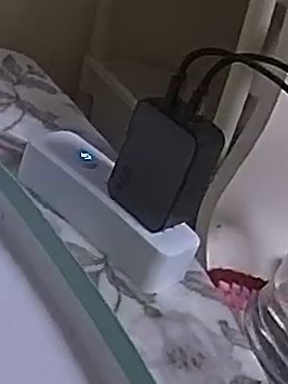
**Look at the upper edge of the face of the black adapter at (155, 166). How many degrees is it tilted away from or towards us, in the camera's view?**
towards us by 13°

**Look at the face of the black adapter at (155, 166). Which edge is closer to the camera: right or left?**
the right edge

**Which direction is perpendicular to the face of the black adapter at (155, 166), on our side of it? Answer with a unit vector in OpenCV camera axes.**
(-0.50, 0.22, -0.83)

